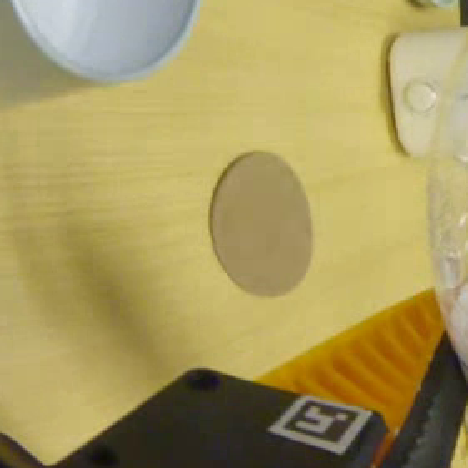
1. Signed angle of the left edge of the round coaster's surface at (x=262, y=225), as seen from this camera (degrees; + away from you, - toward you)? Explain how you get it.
Normal (right, down, forward): [0.73, 0.00, -0.69]
Result: -50
